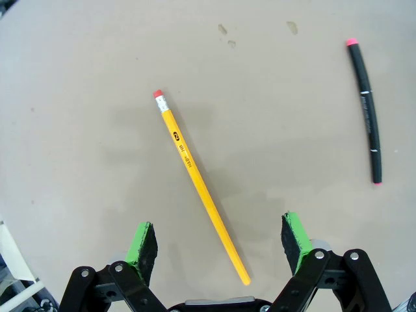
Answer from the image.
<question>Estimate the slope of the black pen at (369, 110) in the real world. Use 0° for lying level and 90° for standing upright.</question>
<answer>0 degrees</answer>
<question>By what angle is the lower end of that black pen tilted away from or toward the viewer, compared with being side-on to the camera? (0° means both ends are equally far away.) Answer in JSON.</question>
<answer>{"direction": "away", "degrees": 7}</answer>
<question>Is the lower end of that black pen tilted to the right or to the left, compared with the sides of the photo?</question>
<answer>Right</answer>
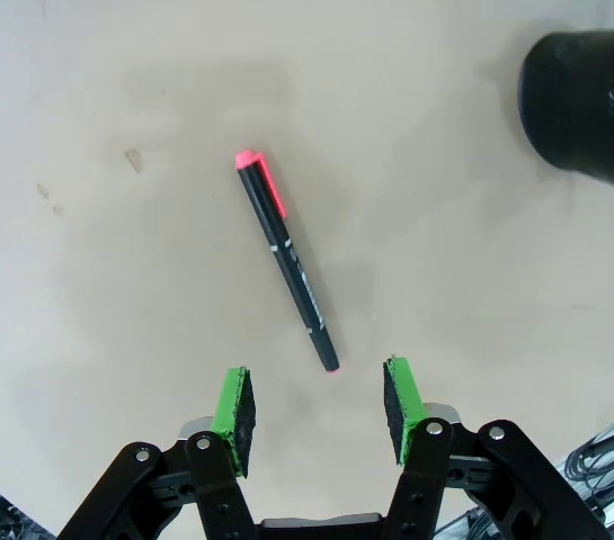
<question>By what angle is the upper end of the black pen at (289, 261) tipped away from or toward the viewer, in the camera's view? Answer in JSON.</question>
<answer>{"direction": "toward", "degrees": 23}</answer>
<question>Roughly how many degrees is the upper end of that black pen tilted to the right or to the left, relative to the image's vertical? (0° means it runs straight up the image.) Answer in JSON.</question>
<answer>{"direction": "left", "degrees": 22}</answer>
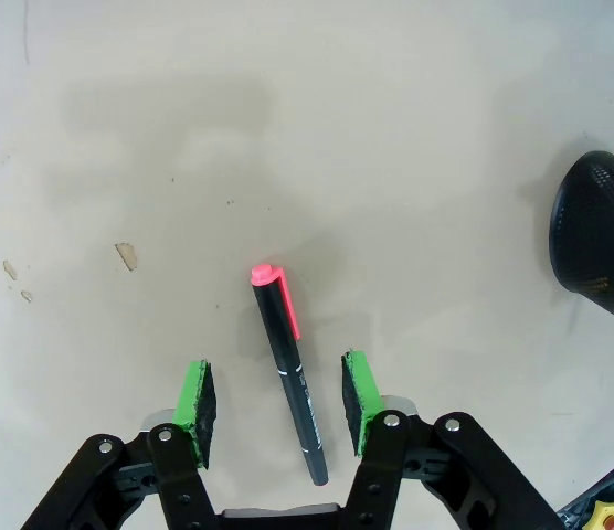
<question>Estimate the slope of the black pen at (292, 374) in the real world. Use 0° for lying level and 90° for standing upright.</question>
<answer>0 degrees</answer>
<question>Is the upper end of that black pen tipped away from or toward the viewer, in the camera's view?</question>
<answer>Toward</answer>
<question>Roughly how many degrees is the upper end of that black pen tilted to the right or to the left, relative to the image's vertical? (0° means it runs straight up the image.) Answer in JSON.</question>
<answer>{"direction": "left", "degrees": 15}</answer>
